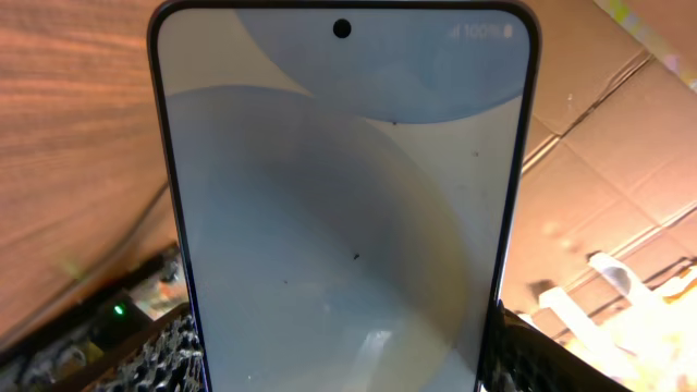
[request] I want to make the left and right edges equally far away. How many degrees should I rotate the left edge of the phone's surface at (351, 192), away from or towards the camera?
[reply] 0°
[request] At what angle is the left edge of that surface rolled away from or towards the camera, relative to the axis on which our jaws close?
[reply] 0°
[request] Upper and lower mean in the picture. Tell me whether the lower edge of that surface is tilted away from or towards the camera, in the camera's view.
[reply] Away from the camera
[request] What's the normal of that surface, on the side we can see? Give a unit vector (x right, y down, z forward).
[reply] x=-0.01, y=0.33, z=-0.94
